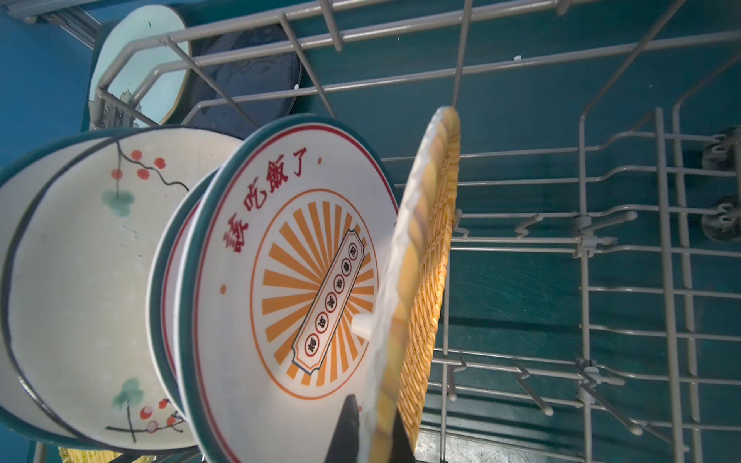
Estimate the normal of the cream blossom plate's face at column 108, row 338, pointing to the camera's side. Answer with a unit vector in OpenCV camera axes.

x=0.73, y=-0.16, z=-0.66

